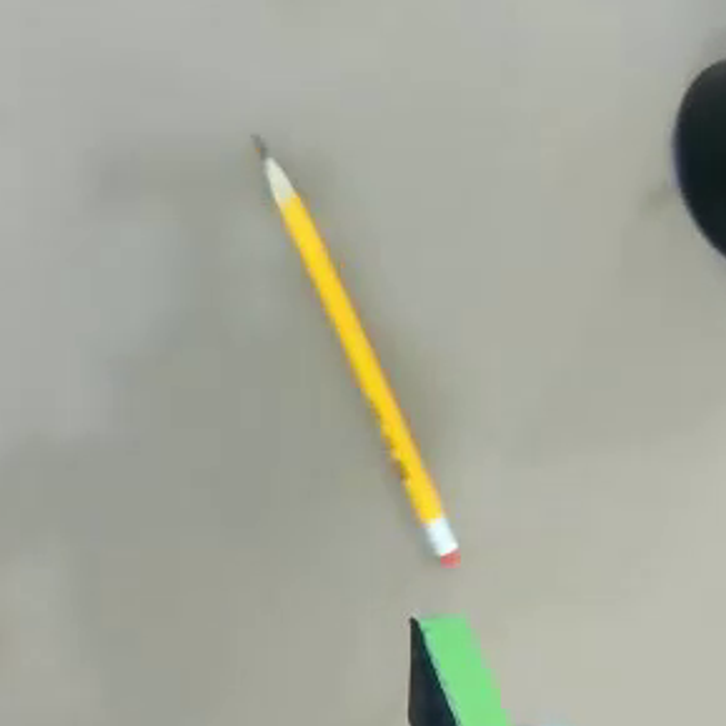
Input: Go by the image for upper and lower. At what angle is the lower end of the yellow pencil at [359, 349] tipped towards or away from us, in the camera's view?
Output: 6 degrees away from us
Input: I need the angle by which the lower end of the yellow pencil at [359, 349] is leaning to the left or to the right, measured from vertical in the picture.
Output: 25 degrees to the right
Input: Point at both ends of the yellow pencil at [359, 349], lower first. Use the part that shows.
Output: [452, 566] and [256, 137]
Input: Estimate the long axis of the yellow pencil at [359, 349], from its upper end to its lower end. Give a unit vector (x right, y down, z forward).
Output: x=0.41, y=0.90, z=0.11
